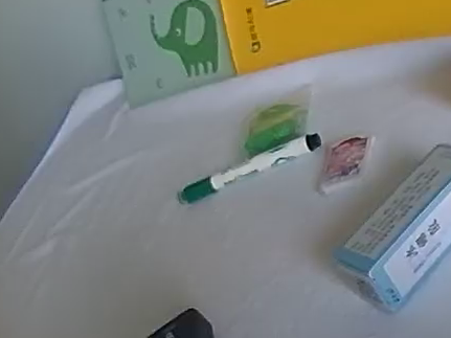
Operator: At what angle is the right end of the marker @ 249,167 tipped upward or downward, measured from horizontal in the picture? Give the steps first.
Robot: Ends: right 321,138; left 179,199
Result: Upward by 23 degrees.
